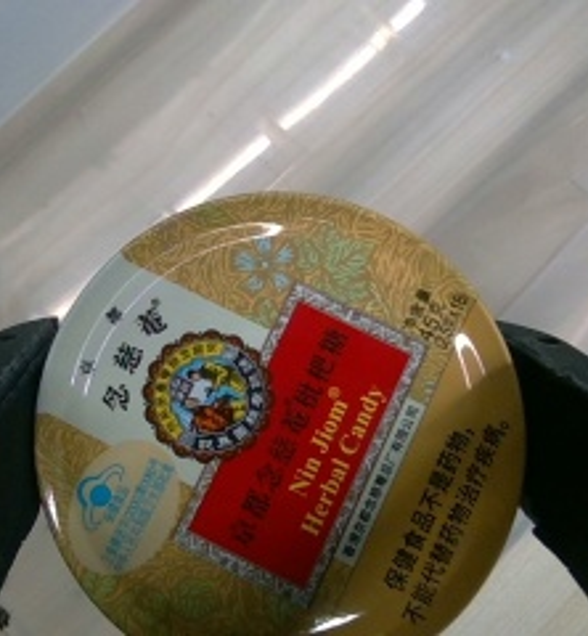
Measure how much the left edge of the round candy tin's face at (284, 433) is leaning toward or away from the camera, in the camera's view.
Toward the camera by 6 degrees
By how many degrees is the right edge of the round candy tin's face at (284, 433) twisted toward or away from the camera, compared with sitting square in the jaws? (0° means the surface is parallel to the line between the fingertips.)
Toward the camera by 1 degree
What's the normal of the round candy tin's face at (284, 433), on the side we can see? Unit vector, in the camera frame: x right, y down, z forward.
[0.12, -0.05, -0.99]
